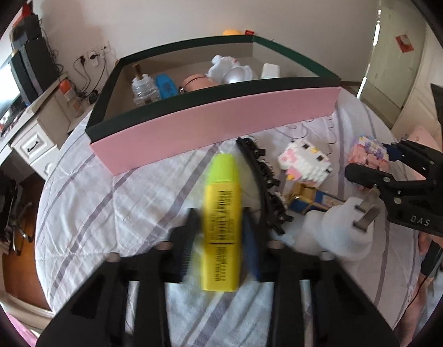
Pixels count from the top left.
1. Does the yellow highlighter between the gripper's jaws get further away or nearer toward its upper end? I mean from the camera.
Further away.
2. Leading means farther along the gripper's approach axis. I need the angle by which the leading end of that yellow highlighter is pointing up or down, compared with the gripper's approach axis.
Up by 44°.
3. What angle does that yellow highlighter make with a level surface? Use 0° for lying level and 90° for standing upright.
4°.
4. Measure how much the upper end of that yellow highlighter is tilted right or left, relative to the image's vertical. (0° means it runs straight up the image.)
Right by 1°.
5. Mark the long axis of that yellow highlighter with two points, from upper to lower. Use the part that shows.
<223, 153> and <221, 291>
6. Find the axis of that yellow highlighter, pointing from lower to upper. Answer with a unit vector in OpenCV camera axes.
(0.02, -0.87, 0.49)
